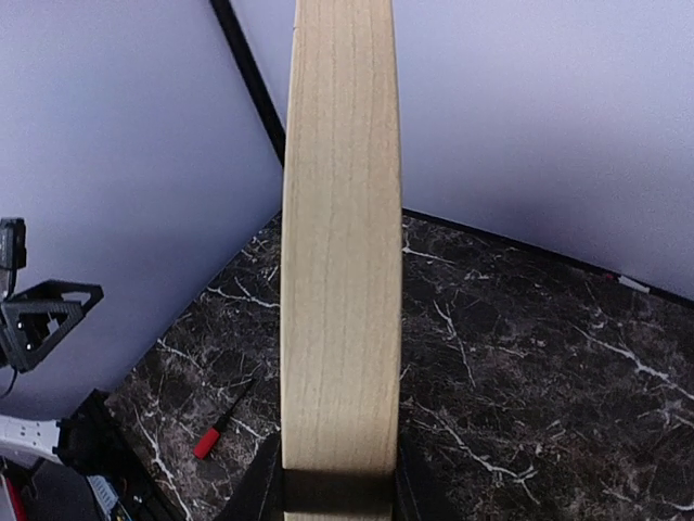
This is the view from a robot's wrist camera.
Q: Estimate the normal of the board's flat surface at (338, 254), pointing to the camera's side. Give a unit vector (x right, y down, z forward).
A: x=-0.02, y=-0.07, z=-1.00
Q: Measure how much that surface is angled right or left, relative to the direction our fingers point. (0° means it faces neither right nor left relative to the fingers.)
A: Left by 3 deg
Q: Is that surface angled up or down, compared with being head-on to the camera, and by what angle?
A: Up by 5 deg
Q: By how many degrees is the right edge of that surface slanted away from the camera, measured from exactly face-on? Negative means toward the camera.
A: -3
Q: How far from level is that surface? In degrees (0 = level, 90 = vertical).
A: 41 deg
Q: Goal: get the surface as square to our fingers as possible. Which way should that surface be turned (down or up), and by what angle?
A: Turn it down by 29 deg
